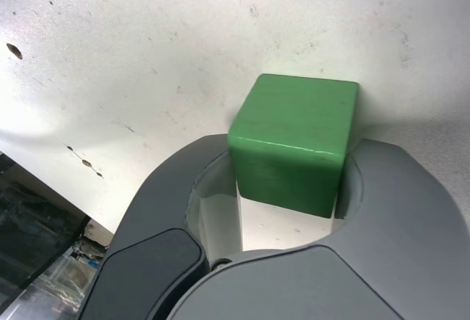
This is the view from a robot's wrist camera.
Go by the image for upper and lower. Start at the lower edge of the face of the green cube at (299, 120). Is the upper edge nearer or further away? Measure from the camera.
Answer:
further away
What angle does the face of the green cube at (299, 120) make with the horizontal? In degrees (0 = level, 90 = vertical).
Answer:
87°
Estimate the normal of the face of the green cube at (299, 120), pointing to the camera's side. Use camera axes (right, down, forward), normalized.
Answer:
[-0.14, -0.62, -0.77]
